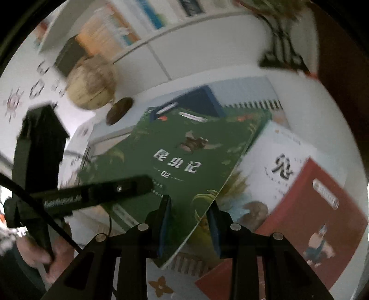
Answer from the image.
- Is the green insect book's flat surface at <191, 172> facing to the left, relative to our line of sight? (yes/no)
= Yes
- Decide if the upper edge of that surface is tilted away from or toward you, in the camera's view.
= Away from me
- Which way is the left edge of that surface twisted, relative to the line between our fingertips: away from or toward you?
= Away from me
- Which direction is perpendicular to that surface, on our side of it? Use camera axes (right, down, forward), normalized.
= x=-0.21, y=-0.72, z=-0.66
